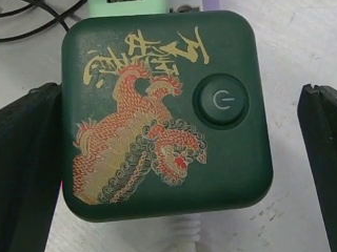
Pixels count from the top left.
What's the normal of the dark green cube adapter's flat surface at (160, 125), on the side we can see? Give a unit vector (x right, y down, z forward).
[0.00, -0.13, -0.99]

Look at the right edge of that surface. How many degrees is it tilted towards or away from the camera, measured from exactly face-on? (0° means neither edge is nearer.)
Towards by 1°

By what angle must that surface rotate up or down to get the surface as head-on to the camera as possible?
Turn it down by 7°

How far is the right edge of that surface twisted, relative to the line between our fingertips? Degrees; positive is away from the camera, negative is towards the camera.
3

